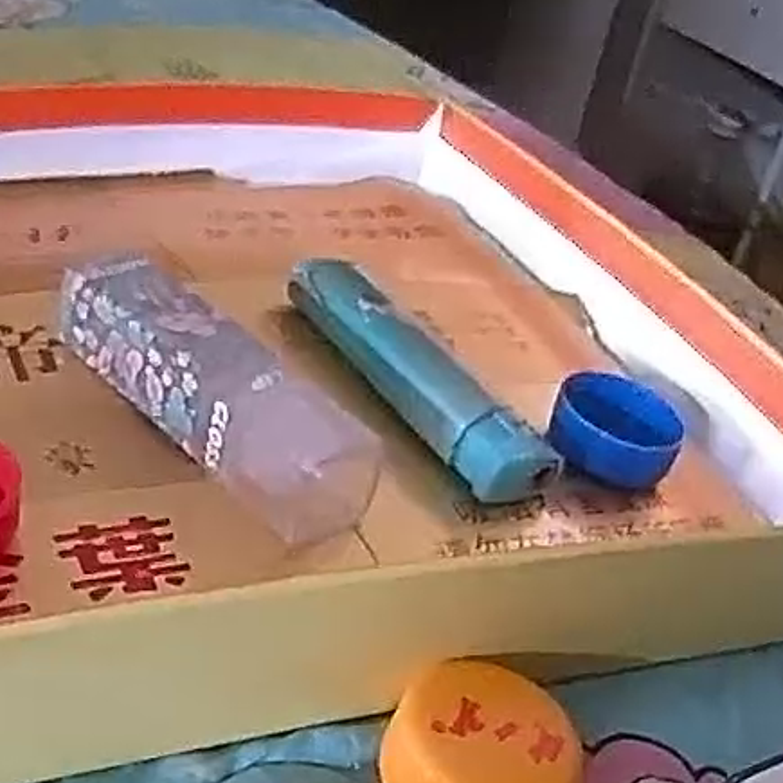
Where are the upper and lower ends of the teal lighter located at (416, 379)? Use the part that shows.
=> (298, 263) and (530, 500)
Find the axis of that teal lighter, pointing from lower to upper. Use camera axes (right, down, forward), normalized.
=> (-0.53, -0.58, 0.62)
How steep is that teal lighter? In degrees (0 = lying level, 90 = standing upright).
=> 3°
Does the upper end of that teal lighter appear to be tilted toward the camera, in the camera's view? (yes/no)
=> No
